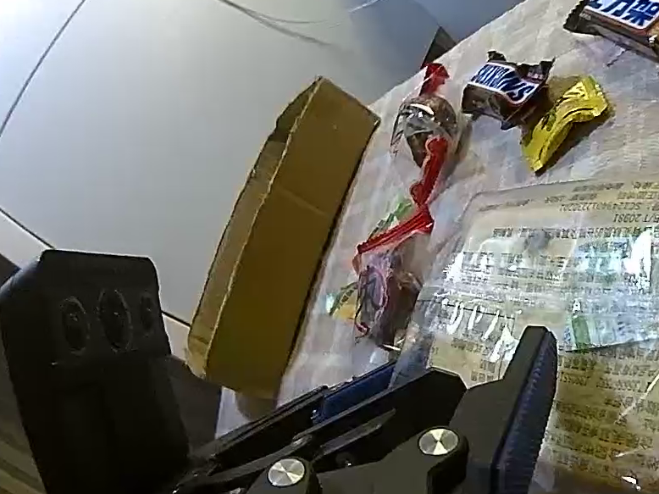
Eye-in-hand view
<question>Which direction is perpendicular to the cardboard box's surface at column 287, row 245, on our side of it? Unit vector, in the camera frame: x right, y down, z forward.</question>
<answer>[0.43, -0.03, -0.90]</answer>
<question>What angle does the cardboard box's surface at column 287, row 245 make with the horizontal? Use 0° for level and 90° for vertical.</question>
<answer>85°</answer>
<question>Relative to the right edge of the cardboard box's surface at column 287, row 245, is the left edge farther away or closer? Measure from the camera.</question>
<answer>closer</answer>
